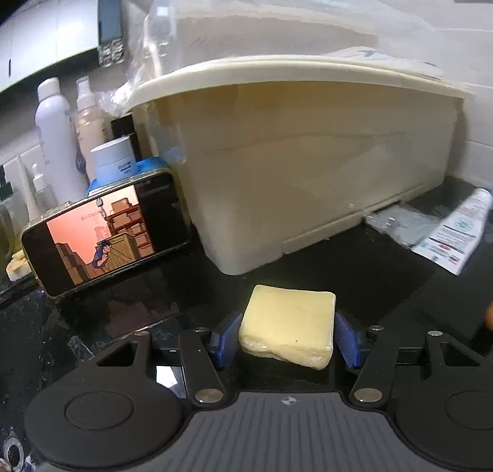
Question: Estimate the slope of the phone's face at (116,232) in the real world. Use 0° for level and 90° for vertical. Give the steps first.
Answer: Normal (right, down, forward): x=0.37, y=0.32, z=-0.87
Up: x=-0.15, y=-0.84, z=-0.52
Result: 82°

